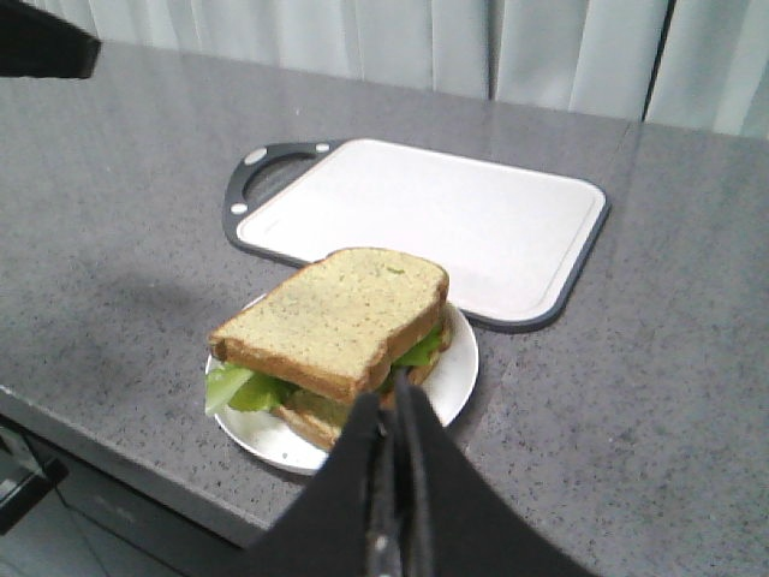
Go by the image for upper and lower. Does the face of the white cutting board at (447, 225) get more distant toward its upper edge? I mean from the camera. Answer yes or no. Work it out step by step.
Normal (right, down, forward): x=-0.05, y=-0.78, z=-0.62
Result: Yes.
